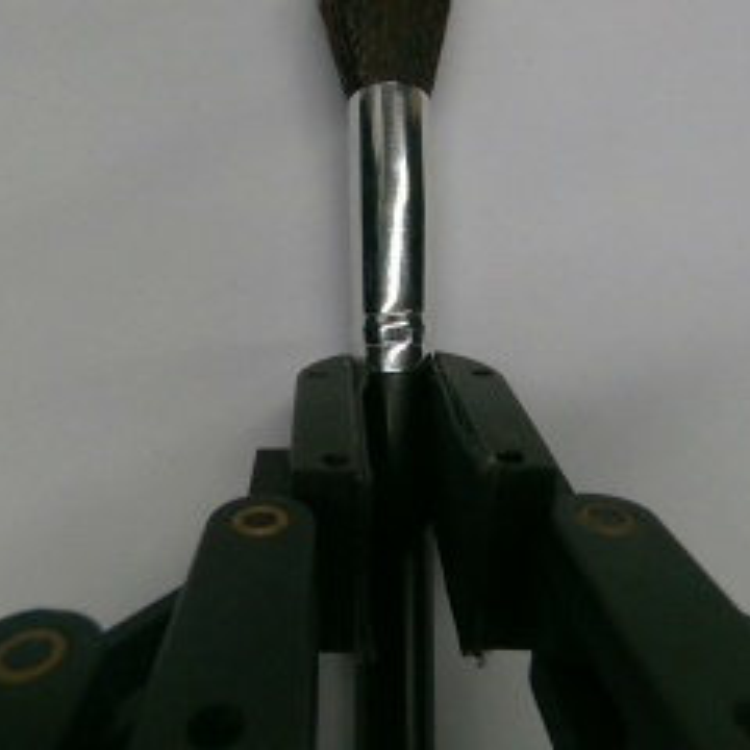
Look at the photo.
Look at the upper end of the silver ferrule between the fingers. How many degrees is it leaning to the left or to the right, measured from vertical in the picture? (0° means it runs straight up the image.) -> to the left by 1 degree
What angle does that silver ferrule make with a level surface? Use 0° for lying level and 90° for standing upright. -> 2 degrees
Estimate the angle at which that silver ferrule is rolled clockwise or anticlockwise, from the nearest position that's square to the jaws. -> anticlockwise by 1 degree
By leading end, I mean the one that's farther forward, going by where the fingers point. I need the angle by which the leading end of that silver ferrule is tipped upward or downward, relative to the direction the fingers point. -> upward by 65 degrees
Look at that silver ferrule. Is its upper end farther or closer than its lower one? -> farther
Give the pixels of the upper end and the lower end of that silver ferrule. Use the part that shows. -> [386, 82] and [392, 370]
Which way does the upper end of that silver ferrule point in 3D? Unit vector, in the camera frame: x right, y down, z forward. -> x=-0.02, y=-0.99, z=0.10
